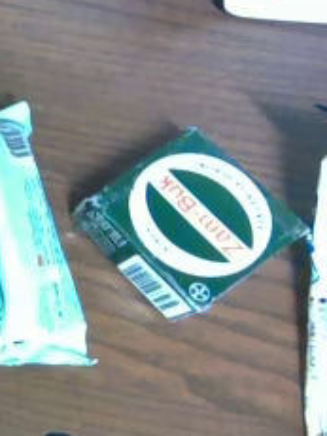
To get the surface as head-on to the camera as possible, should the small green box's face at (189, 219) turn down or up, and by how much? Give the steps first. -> Normal (right, down, forward): [0.44, -0.30, -0.85]
Result: turn it 19 degrees down
